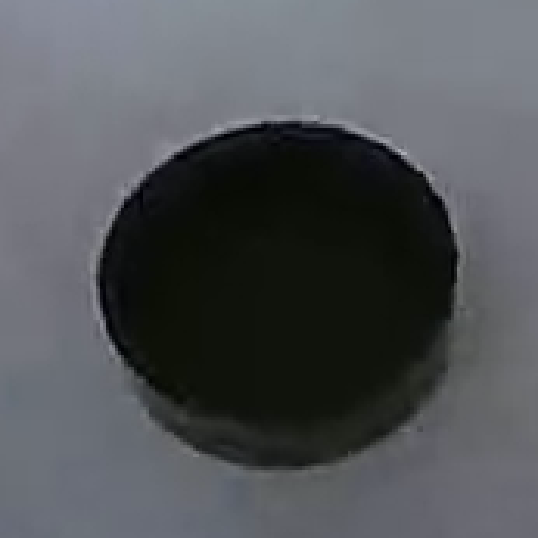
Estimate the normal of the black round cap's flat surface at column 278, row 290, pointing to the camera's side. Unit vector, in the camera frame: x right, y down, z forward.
x=-0.16, y=-0.43, z=-0.89
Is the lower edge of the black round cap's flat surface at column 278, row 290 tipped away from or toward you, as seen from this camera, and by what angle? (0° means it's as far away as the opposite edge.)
Toward me by 25 degrees
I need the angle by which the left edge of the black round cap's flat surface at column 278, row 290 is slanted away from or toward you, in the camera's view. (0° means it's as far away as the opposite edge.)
Away from me by 10 degrees
